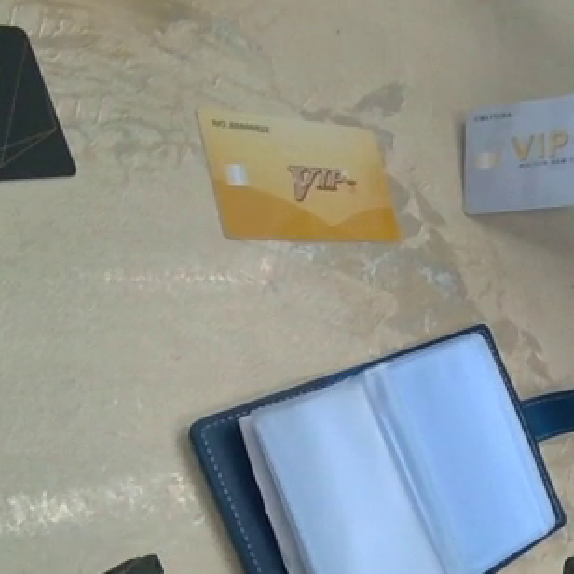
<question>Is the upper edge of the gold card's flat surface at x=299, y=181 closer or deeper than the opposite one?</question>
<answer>Deeper</answer>
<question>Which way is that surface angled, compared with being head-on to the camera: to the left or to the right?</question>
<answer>Right</answer>
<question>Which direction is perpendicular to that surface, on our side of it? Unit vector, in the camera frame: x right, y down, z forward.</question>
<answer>[0.46, -0.37, -0.81]</answer>
